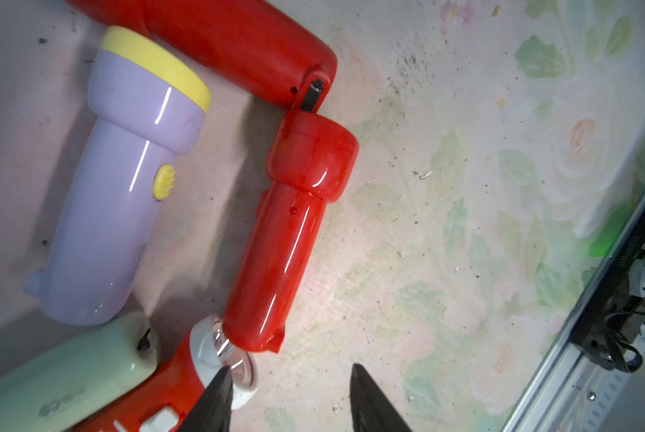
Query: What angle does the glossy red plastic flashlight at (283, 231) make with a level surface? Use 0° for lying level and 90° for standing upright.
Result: 5°.
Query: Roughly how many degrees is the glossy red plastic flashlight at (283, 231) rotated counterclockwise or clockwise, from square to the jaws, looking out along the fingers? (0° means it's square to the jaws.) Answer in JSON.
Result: {"direction": "clockwise", "degrees": 20}
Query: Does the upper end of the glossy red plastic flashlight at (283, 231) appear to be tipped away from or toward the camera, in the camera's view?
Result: Toward.
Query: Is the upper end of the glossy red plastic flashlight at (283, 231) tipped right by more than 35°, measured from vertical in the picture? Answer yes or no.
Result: No.
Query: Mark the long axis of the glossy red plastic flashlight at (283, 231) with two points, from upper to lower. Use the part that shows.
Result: (320, 115) and (246, 350)
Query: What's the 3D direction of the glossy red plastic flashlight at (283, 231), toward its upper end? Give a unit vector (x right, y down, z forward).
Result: (0.33, -0.94, -0.07)
